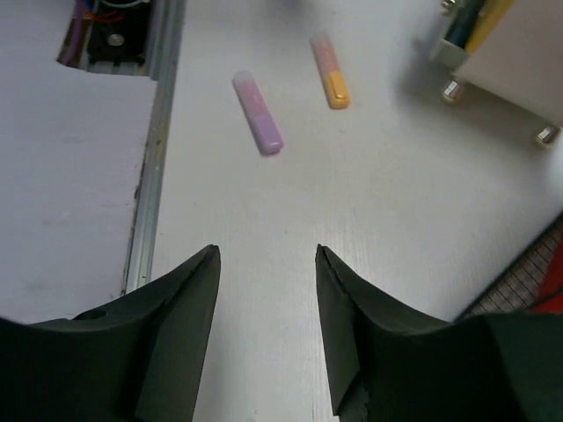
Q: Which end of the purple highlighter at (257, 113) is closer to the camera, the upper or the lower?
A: lower
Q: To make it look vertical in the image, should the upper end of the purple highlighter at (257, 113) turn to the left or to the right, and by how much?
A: turn it 23° right
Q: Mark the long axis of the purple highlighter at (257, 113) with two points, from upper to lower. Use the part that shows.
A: (239, 71) and (274, 153)
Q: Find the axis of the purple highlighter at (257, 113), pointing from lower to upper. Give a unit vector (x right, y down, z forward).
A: [-0.35, -0.86, 0.37]
